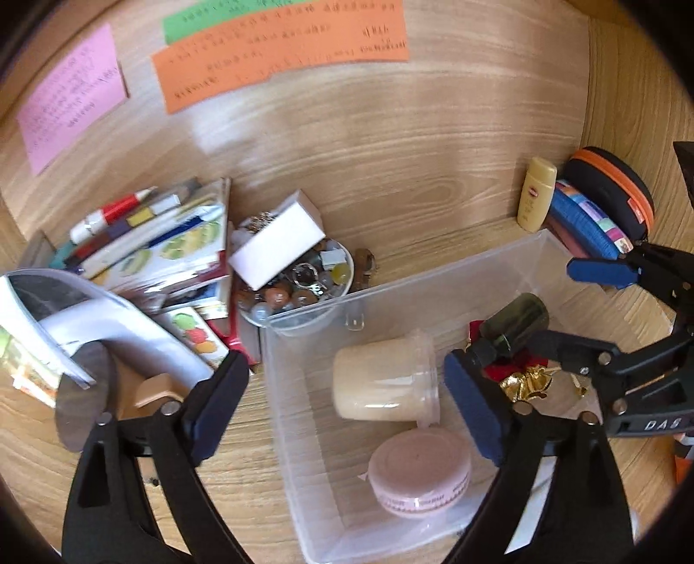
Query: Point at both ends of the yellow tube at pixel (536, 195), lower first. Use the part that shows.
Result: (527, 231) and (543, 158)
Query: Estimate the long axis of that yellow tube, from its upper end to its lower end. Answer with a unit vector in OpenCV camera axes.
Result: (0.17, 0.68, 0.71)
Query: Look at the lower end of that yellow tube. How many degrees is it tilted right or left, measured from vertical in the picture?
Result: left by 12 deg
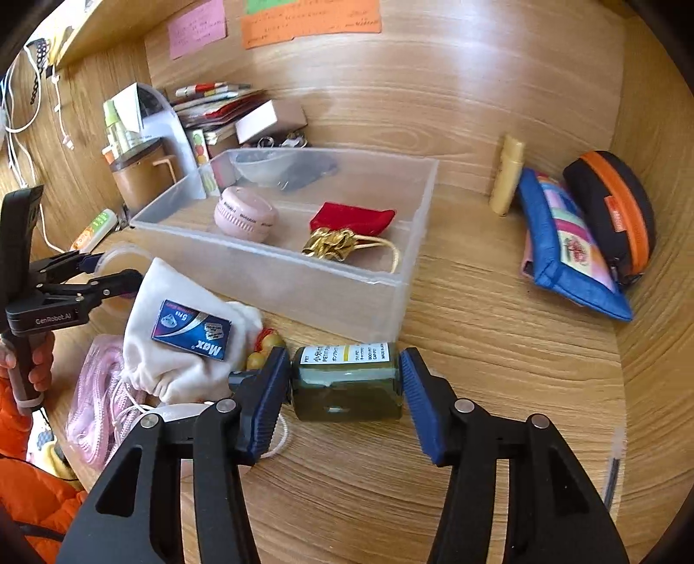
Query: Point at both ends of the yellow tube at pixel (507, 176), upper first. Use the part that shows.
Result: (515, 136) and (496, 215)
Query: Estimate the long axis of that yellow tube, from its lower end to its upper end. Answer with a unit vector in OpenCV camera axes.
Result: (-0.06, -0.67, -0.74)
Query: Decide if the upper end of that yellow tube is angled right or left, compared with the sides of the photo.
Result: right
